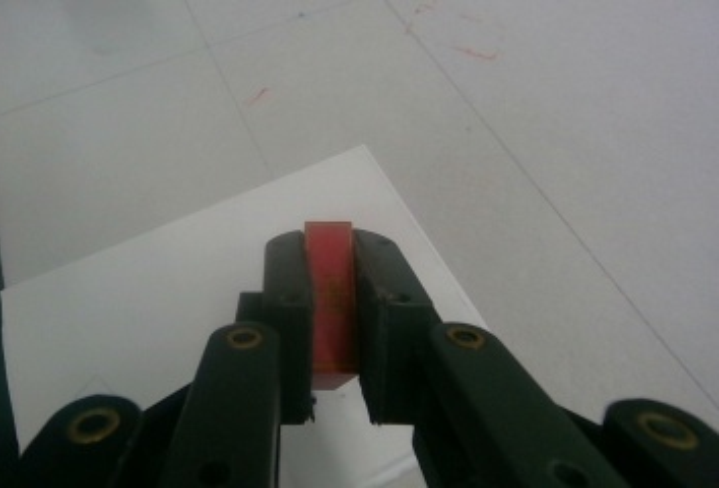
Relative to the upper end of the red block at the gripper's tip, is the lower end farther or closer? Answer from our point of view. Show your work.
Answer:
Ends: lower (337, 387); upper (329, 221)
Axis, upper to lower (right, down, forward): x=0.07, y=0.88, z=-0.47
Result: closer
